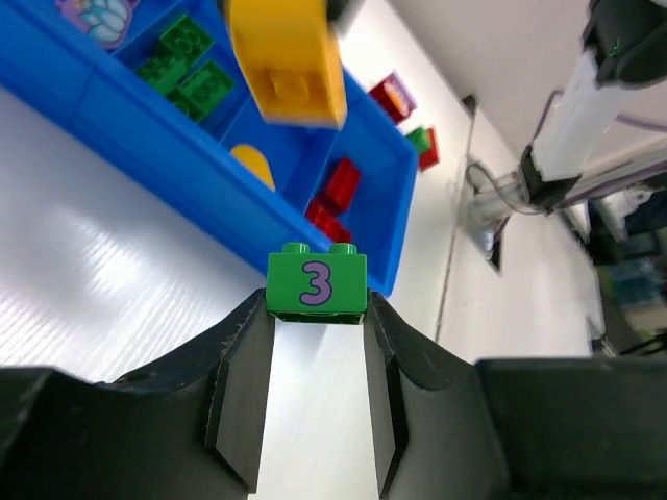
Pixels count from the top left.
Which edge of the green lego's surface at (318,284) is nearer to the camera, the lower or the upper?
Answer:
the lower edge
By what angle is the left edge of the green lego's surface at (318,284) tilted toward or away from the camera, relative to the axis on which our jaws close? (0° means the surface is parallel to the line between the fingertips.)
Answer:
away from the camera by 2°
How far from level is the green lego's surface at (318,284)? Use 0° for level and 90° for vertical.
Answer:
45°
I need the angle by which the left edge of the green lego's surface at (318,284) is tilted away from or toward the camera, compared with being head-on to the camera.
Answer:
away from the camera by 4°
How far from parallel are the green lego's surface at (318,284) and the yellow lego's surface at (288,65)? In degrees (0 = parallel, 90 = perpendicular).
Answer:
57°
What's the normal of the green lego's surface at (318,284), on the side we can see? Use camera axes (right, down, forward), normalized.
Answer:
(-0.04, -0.28, -0.96)
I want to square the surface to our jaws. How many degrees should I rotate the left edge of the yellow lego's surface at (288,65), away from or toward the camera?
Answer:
turn it toward the camera by 14°
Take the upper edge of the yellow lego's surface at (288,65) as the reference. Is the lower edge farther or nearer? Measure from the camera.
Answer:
farther
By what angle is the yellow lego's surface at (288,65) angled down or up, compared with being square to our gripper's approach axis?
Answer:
up by 9°
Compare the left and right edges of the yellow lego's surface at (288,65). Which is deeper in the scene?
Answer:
the left edge
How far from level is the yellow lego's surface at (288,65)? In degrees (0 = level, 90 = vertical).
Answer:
82°
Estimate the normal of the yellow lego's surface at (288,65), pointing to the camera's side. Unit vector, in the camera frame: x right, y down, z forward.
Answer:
(-0.23, 0.63, -0.74)
